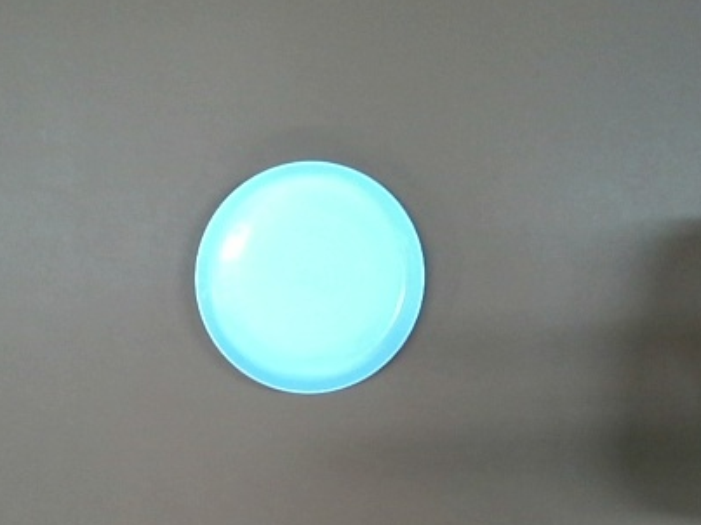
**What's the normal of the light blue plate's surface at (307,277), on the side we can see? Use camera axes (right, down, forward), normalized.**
(0.07, -0.01, -1.00)

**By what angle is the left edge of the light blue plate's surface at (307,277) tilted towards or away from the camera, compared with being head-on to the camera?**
0°

